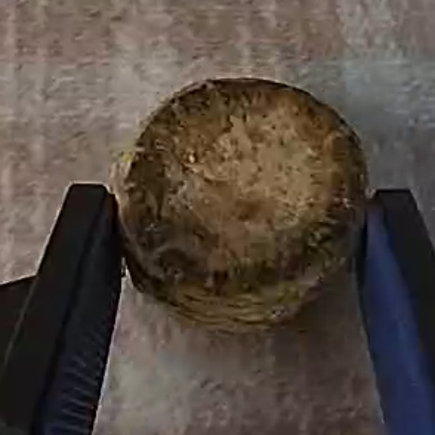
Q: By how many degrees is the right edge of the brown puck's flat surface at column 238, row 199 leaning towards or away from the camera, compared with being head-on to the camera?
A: away by 4 degrees
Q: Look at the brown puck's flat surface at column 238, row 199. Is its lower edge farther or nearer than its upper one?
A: nearer
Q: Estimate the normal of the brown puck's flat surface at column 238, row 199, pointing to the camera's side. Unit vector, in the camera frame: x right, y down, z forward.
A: [0.05, -0.26, -0.96]
